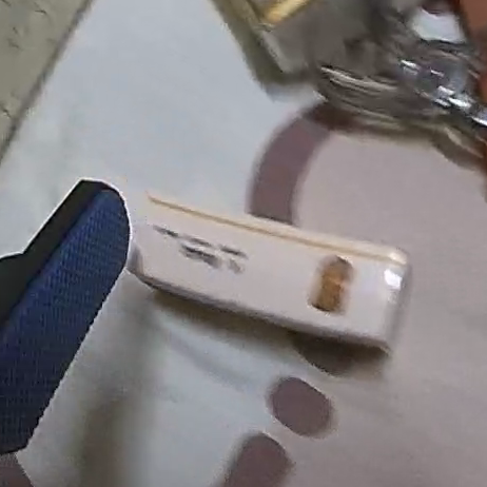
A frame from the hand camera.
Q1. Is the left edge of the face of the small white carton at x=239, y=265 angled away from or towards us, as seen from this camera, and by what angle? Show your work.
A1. Normal (right, down, forward): x=-0.36, y=-0.24, z=-0.90
Result: Away by 22°.

